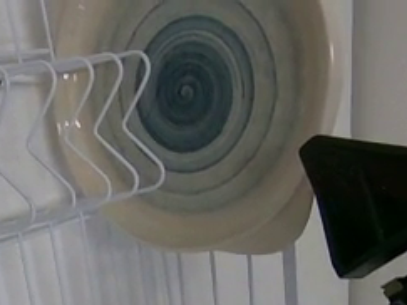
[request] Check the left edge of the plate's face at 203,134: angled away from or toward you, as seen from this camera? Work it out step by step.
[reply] Normal (right, down, forward): (-0.56, 0.09, -0.82)
Result: away
